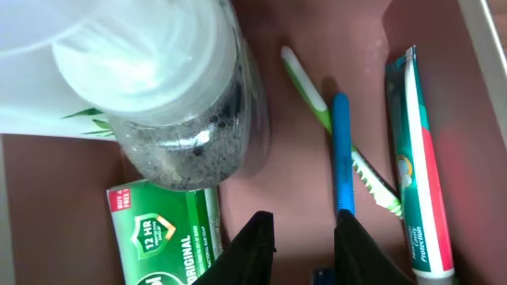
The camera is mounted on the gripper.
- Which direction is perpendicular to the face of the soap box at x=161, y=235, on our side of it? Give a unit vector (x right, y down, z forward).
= [-0.09, -0.14, -0.99]
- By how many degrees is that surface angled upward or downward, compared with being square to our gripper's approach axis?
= 38° up
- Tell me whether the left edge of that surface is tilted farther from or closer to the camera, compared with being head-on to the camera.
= Farther
